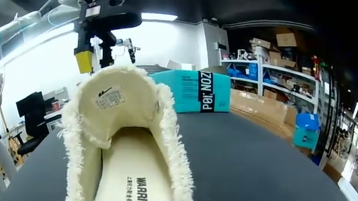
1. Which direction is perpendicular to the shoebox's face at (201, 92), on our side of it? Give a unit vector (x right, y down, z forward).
[0.40, 0.13, -0.90]
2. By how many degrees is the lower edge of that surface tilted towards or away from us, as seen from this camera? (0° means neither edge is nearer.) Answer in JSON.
{"direction": "away", "degrees": 7}
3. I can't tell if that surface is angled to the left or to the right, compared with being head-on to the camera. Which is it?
Right
